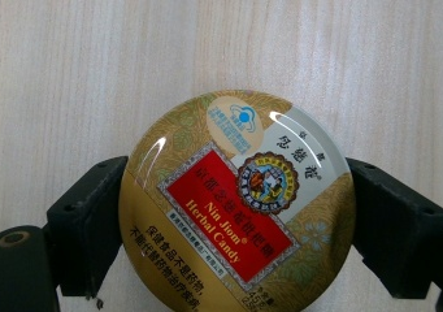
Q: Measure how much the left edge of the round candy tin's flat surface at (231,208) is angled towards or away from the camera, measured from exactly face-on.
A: Towards by 6°.
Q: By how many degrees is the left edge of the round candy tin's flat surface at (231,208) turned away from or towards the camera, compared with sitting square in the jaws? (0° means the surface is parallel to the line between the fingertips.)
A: Towards by 1°.
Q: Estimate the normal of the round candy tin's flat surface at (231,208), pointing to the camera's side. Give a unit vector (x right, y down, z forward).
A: (0.06, -0.03, -1.00)
